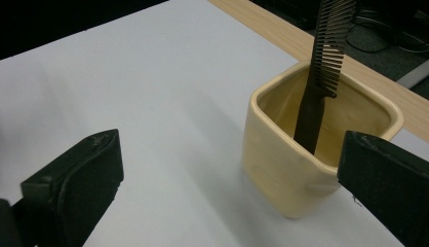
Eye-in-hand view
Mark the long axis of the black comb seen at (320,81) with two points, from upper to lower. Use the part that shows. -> (341,0) and (301,151)
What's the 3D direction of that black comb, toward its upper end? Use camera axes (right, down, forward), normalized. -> (0.11, -0.94, -0.33)
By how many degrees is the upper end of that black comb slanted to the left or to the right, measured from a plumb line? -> 13° left
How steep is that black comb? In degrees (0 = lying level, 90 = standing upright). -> 54°
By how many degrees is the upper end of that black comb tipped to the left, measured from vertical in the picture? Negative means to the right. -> -15
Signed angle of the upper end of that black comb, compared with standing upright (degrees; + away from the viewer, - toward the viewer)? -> 34
